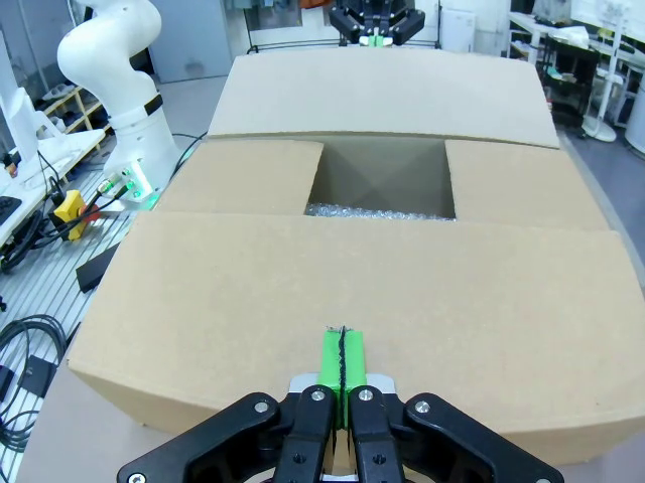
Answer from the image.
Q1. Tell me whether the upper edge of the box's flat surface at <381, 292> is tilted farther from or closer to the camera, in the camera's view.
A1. Farther from the camera.

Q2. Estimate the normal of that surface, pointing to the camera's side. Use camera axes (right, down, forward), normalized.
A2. (-0.10, -0.67, -0.74)

